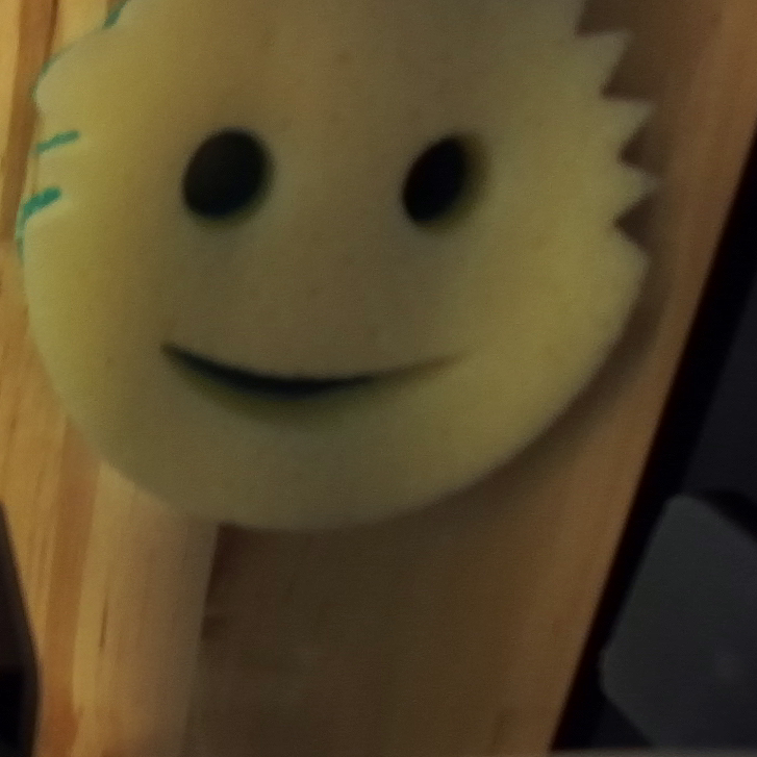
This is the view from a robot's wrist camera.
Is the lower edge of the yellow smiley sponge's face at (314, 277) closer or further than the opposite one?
Further.
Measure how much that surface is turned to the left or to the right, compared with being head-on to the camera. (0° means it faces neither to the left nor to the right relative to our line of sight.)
Right by 17 degrees.
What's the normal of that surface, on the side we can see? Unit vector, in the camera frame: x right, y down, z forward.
[0.32, 0.29, -0.90]
